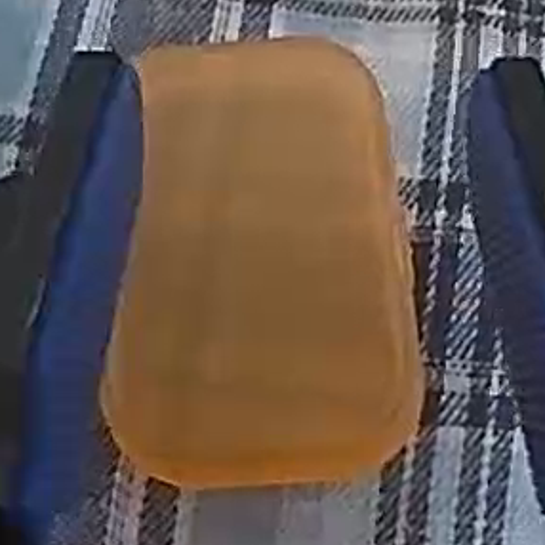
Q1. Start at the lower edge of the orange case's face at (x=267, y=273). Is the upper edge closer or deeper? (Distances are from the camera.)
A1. Deeper

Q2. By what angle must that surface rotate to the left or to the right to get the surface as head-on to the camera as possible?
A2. Turn it 5 degrees right

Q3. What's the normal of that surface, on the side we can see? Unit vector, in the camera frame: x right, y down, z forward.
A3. (-0.08, -0.24, -0.97)

